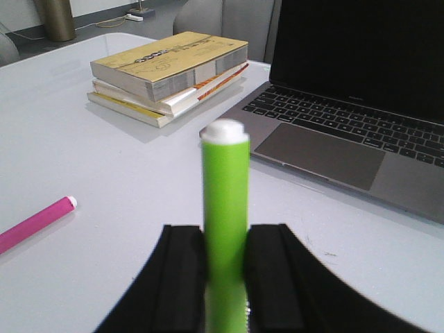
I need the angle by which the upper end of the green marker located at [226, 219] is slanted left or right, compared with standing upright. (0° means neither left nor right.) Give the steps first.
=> Ends: upper [226, 118]; lower [227, 332]
Axis, lower to upper (right, down, forward): (-0.01, -0.94, -0.33)
Up: (-0.02, -0.79, -0.61)
Result: 0°
